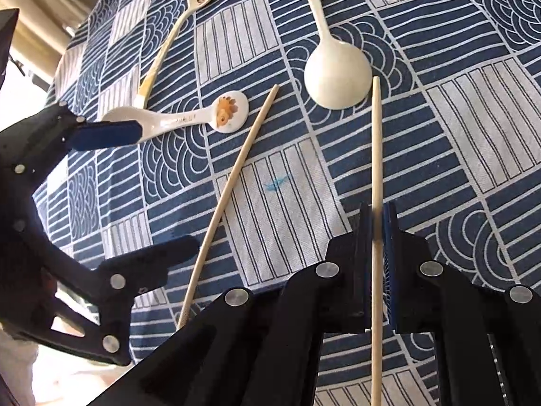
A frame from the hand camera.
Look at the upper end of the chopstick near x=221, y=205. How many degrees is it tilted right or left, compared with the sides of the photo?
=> 22° right
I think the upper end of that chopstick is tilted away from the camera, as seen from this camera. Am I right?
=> no
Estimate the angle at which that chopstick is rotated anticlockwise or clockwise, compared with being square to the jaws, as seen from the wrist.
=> 25° clockwise
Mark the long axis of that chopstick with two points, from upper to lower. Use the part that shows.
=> x=278, y=84 and x=180, y=330
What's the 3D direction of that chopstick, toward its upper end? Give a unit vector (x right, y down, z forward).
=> [0.41, -0.91, -0.08]
